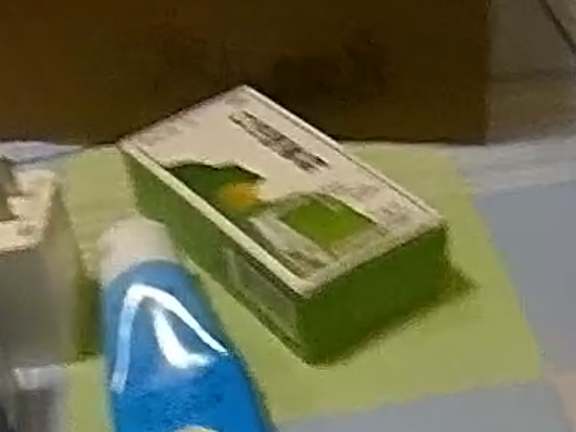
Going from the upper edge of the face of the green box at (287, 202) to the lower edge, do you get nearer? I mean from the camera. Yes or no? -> Yes
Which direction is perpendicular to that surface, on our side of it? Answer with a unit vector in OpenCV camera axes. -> x=-0.12, y=-0.79, z=-0.60
